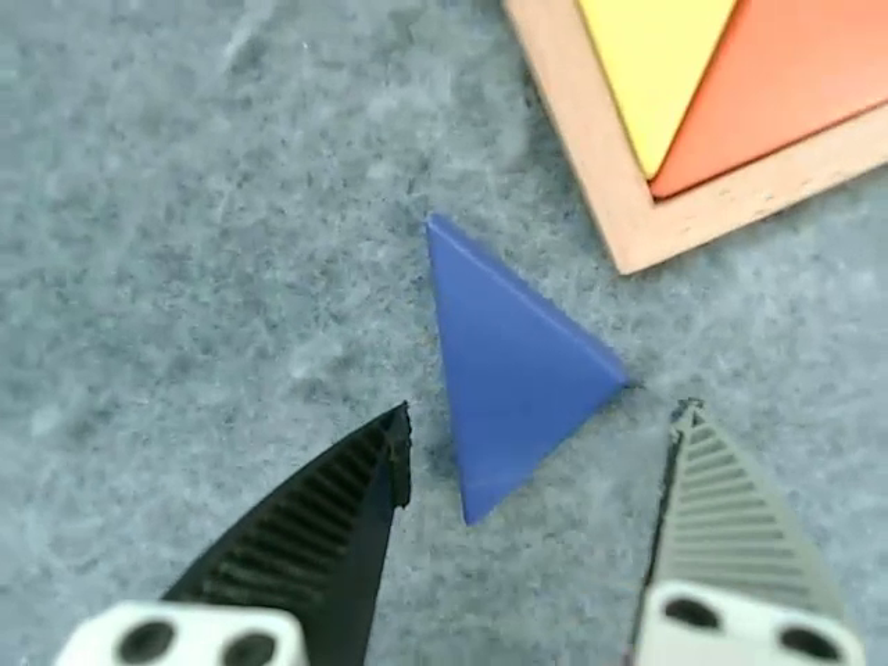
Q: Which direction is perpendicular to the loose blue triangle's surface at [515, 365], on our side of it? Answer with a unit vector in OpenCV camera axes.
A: x=-0.02, y=0.26, z=-0.96
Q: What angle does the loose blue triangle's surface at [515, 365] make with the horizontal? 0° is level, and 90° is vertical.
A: 6°
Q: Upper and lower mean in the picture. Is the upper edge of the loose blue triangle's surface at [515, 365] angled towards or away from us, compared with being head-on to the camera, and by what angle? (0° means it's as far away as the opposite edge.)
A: towards us by 18°
